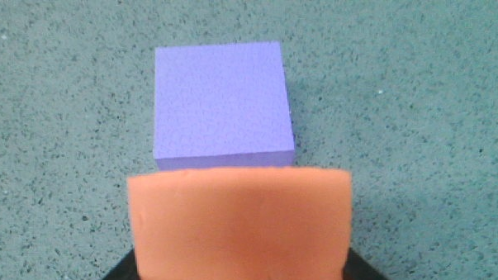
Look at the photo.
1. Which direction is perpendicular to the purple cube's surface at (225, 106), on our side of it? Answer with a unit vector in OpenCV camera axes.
(-0.01, -0.51, -0.86)
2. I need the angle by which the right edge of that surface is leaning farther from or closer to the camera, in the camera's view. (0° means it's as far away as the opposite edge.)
Closer to the camera by 4°
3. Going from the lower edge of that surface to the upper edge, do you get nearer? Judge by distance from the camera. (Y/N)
N
